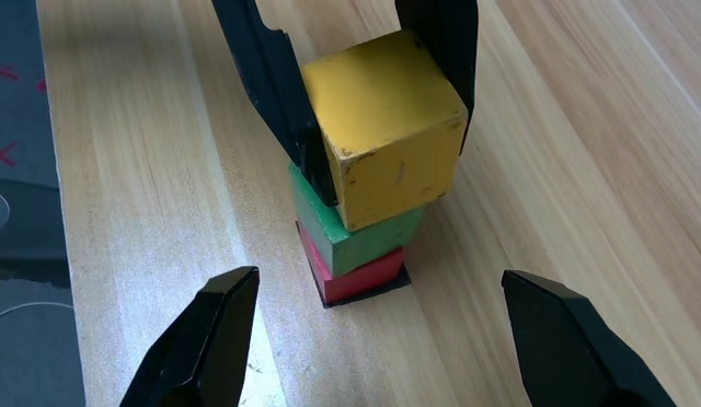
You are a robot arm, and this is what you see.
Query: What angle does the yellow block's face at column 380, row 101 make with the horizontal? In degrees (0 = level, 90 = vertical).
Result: 3°
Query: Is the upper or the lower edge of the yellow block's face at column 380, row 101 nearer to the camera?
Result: lower
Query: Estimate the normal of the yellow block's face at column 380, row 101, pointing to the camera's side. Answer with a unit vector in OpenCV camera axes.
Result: x=-0.02, y=-0.50, z=-0.87
